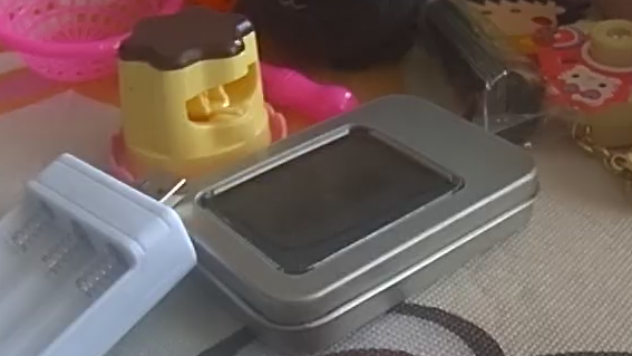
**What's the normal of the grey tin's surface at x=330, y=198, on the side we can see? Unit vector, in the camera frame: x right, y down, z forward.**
x=-0.06, y=-0.83, z=-0.56

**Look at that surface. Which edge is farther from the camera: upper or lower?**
upper

